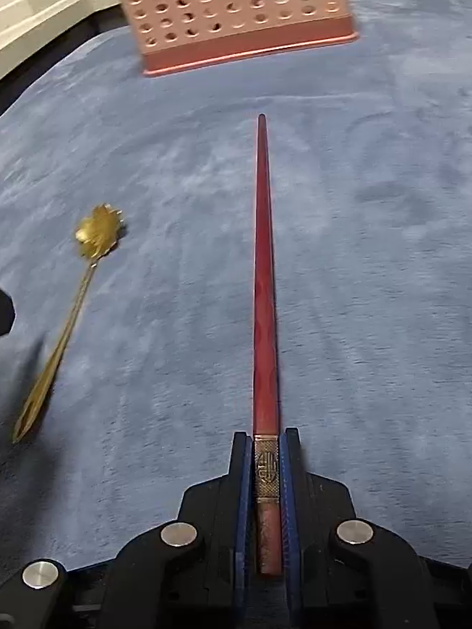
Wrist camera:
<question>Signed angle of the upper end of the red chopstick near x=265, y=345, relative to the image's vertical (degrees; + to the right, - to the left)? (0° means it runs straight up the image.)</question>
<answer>-1</answer>
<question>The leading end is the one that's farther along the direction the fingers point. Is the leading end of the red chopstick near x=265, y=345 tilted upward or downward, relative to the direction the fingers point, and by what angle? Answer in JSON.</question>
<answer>{"direction": "up", "degrees": 37}</answer>
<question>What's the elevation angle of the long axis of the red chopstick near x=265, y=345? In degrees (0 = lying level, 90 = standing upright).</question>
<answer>3 degrees</answer>
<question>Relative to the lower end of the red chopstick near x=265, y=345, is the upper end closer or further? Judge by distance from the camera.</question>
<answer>further</answer>
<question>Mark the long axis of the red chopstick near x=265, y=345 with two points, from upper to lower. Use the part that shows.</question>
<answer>x=261, y=114 and x=269, y=576</answer>
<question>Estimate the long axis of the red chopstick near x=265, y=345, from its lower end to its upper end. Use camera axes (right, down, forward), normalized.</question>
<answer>x=0.03, y=-0.76, z=0.65</answer>
